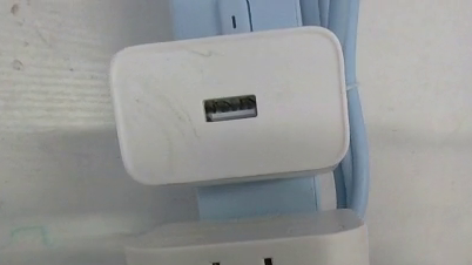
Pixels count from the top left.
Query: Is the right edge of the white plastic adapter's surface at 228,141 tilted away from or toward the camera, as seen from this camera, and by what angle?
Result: 6 degrees toward the camera
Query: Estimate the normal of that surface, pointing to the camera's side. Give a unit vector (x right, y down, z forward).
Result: (-0.09, -0.14, -0.99)
